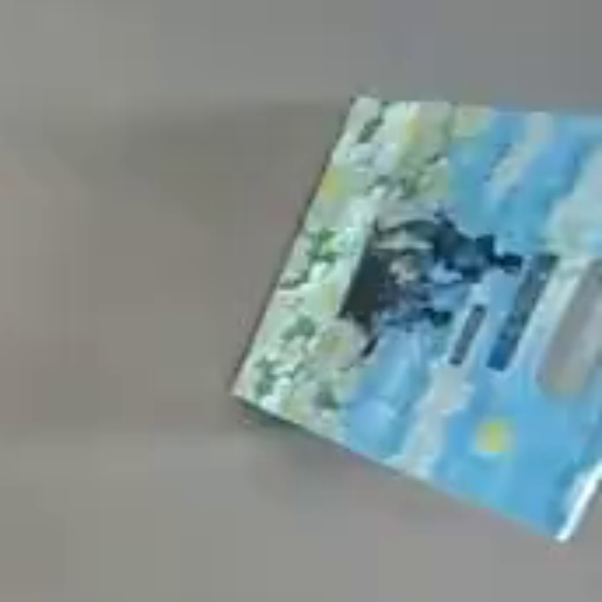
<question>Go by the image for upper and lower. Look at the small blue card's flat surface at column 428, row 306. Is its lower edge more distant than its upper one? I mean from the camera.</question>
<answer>nope</answer>
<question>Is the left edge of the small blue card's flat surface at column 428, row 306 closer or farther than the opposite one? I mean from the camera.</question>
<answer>farther</answer>
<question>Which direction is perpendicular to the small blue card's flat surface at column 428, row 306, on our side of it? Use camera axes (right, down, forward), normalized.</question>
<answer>(-0.75, -0.25, -0.62)</answer>
